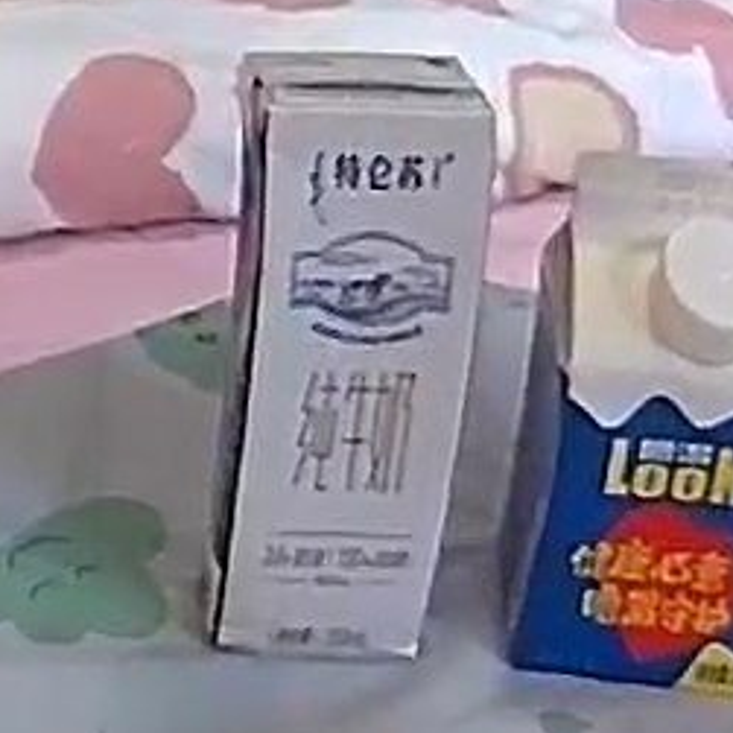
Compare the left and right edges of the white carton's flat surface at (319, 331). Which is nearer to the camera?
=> The left edge.
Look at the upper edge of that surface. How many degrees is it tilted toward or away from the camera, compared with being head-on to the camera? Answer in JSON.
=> {"direction": "toward", "degrees": 24}
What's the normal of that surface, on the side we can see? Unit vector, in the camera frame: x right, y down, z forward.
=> (0.17, 0.43, -0.89)
